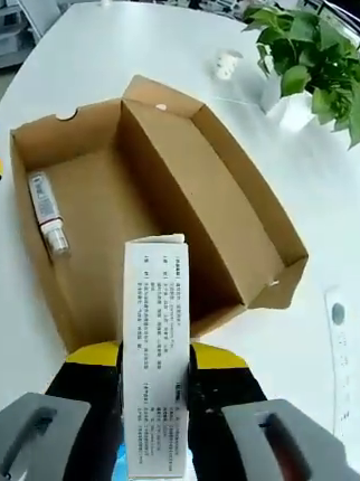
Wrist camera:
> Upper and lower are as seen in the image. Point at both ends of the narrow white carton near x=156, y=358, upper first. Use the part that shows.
x=156, y=235 and x=156, y=478
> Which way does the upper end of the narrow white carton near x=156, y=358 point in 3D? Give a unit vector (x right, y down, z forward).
(-0.03, -0.95, 0.32)
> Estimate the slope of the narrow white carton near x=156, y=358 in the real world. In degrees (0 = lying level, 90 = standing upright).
3 degrees
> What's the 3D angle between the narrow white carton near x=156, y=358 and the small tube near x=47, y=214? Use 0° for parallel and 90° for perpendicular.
26 degrees
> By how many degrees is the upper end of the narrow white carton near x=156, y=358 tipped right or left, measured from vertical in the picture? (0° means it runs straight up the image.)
0 degrees
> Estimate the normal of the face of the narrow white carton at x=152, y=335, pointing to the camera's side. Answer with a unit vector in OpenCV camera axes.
(0.15, -0.31, -0.94)
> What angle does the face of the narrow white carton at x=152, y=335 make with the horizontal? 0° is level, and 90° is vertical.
8 degrees
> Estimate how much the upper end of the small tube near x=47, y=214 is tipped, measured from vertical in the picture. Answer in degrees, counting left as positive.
16
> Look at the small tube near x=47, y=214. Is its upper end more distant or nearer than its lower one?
more distant
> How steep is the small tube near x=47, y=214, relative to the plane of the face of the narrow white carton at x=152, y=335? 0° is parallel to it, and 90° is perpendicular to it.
3 degrees
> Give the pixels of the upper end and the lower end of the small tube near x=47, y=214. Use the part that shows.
x=36, y=172 and x=60, y=255
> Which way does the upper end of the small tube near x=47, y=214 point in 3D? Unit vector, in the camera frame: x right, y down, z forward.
(-0.45, -0.88, 0.17)
